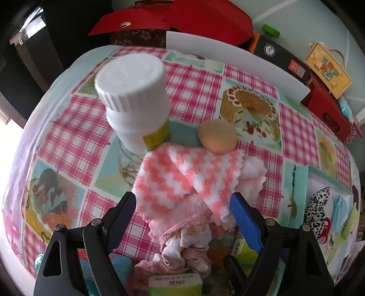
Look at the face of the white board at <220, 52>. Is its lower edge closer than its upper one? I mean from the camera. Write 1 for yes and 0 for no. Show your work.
Normal (right, down, forward): x=-0.31, y=0.73, z=-0.61
Result: 0
